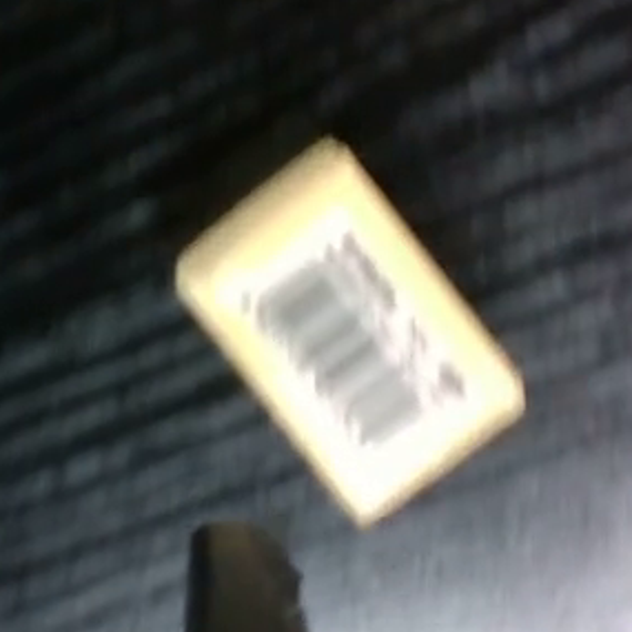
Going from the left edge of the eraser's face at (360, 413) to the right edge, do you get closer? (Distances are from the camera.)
No.
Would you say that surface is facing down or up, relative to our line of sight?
Down.
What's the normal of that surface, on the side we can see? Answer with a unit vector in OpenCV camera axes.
(0.22, 0.13, -0.97)
